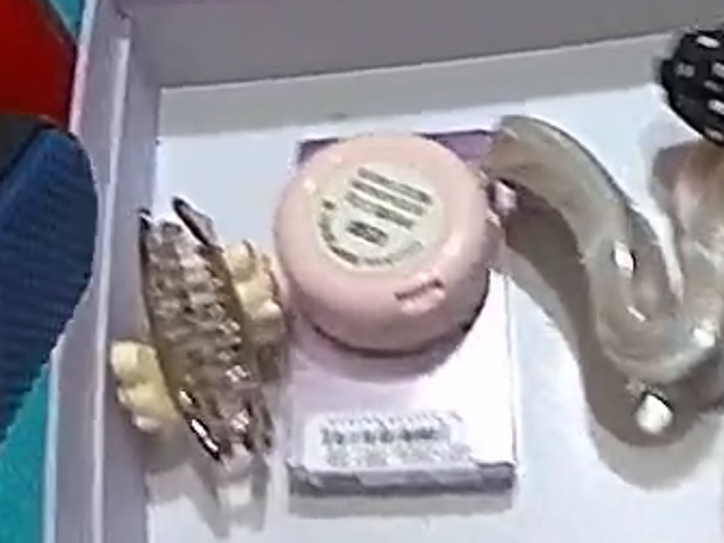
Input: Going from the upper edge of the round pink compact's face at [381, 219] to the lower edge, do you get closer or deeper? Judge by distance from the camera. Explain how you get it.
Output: Normal (right, down, forward): (-0.14, -0.45, -0.88)
Result: closer
